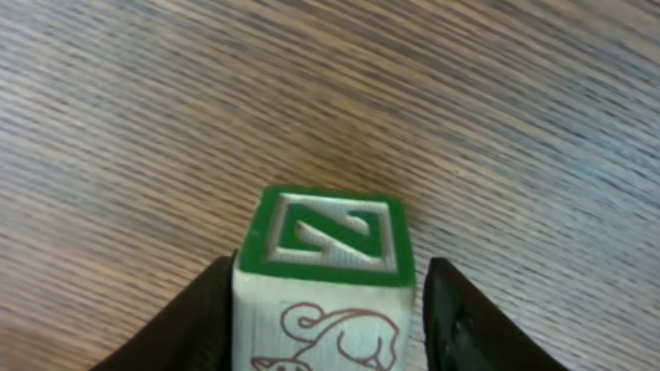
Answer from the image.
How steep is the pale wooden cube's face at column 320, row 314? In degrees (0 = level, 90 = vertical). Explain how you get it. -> Normal (right, down, forward): (-0.04, 0.41, -0.91)
Up: (-0.05, 0.46, -0.89)
Result: 3°
